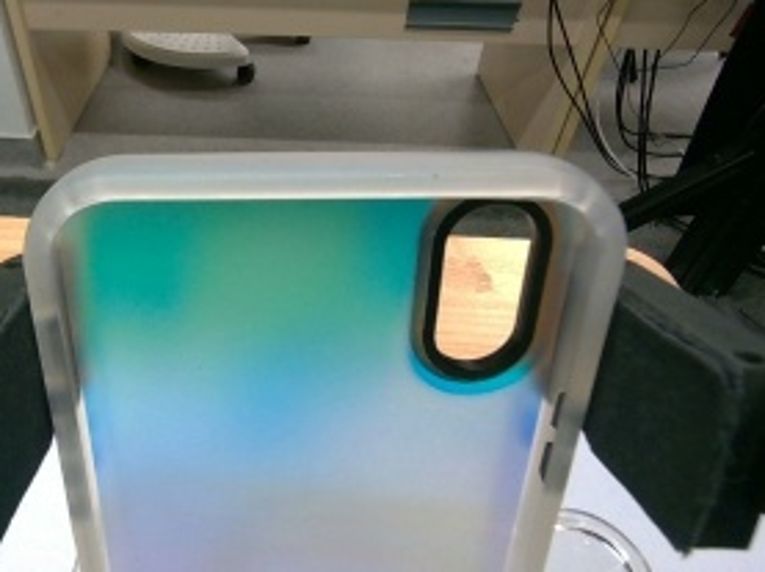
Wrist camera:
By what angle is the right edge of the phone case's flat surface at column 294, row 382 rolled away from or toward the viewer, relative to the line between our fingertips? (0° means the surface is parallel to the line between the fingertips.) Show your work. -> Normal (right, down, forward): (0.18, 0.44, -0.88)
Line between the fingertips: (0.98, 0.00, 0.21)
Result: 1 degree toward the viewer
